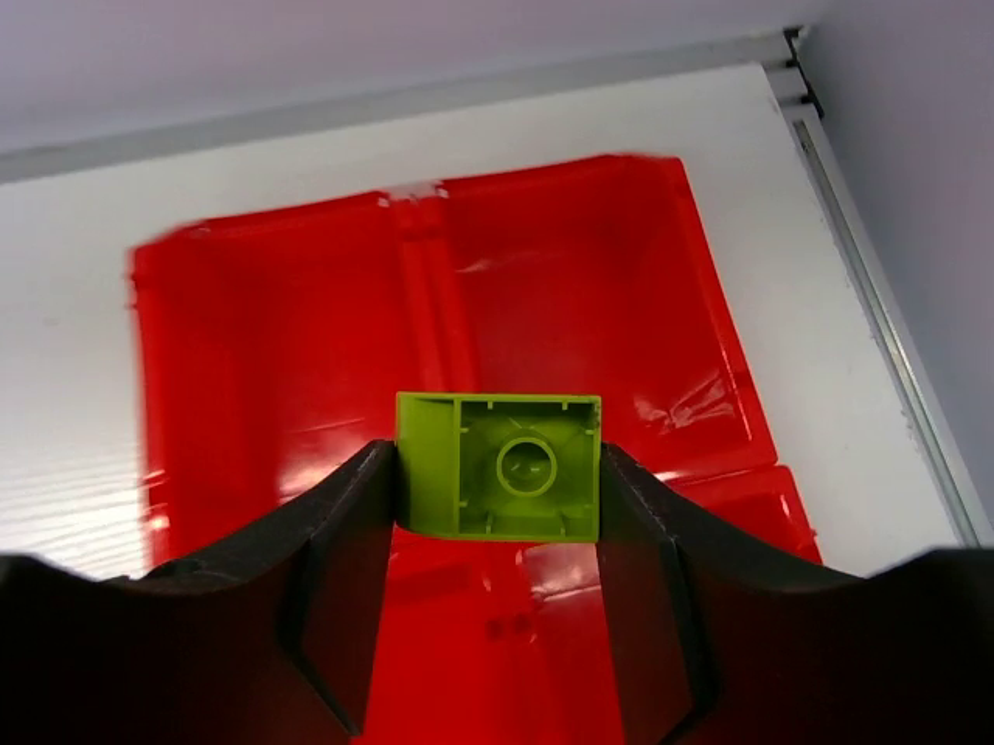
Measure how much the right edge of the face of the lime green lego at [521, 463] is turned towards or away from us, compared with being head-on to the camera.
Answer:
Away from us by 7°
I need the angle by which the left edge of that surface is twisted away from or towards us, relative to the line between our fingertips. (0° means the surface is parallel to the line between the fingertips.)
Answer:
Towards us by 5°
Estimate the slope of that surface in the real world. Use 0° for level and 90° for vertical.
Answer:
16°
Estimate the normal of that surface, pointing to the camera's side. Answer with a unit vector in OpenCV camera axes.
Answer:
[0.08, -0.01, -1.00]
